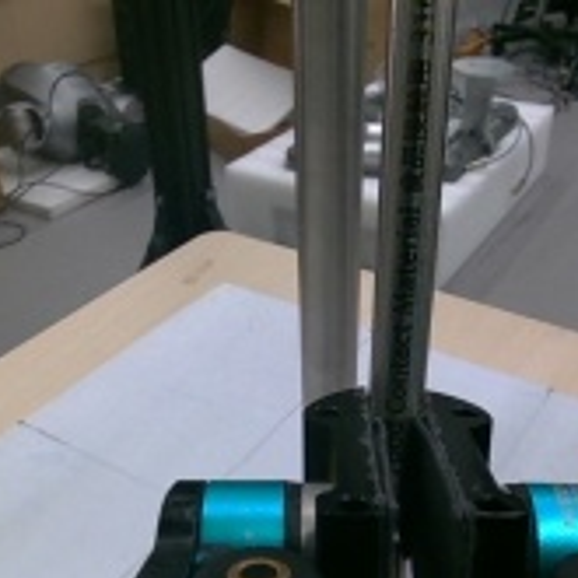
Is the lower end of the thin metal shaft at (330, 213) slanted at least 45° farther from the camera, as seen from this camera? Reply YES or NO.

NO

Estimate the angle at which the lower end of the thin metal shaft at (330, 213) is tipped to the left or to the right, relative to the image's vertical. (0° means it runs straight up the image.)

0°

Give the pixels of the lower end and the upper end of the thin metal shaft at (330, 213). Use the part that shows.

(328, 401) and (331, 1)

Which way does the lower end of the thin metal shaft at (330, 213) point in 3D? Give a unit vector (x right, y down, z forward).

(0.02, 0.89, 0.46)

